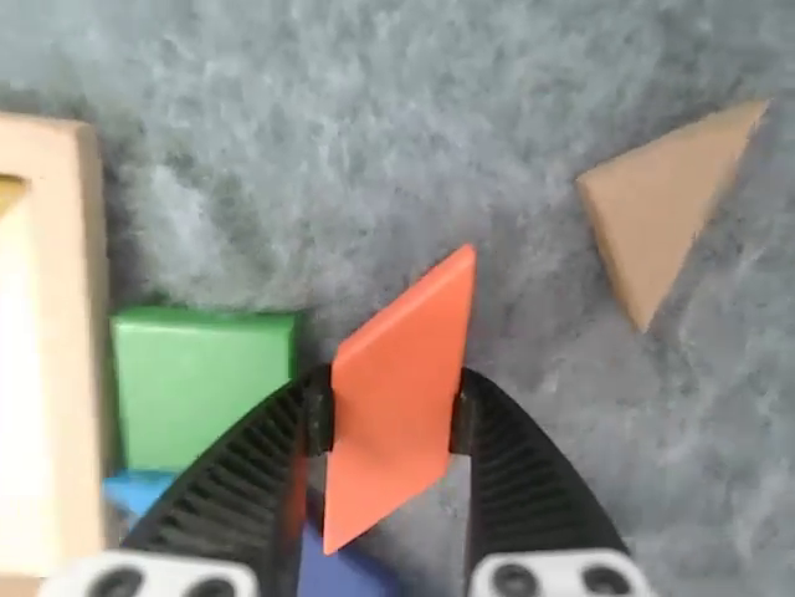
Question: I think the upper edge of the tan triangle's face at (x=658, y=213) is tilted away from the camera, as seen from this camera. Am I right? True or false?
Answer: false

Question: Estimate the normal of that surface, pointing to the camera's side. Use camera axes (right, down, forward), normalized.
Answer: (0.02, 0.34, -0.94)

